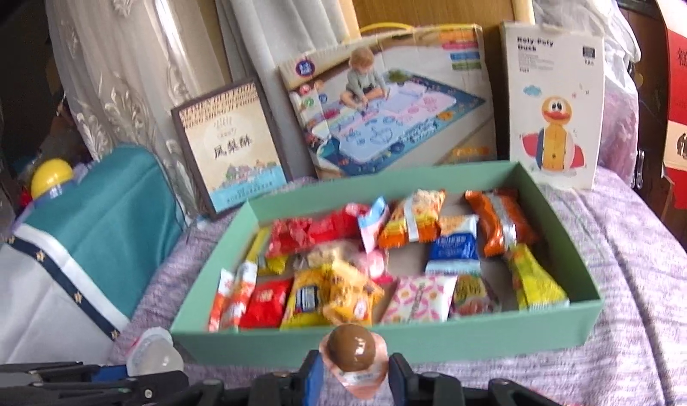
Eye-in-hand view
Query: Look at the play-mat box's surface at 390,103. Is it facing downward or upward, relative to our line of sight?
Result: down
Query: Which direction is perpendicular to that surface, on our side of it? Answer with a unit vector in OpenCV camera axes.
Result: [-0.19, 0.52, -0.83]
